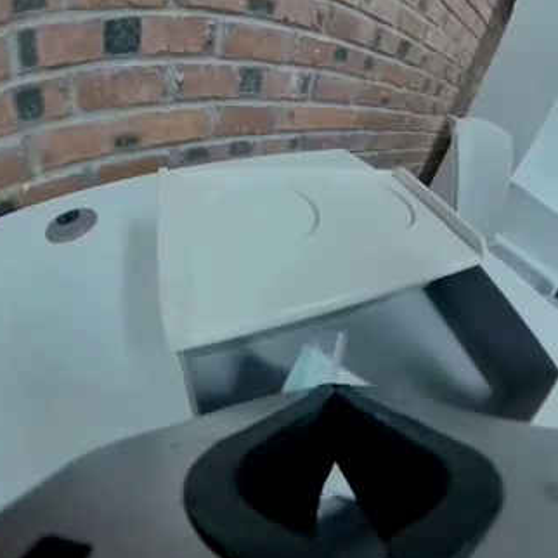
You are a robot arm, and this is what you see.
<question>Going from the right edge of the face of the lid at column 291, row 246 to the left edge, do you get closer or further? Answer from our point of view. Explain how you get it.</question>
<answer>Normal (right, down, forward): x=0.12, y=-0.64, z=-0.76
Result: Closer.</answer>
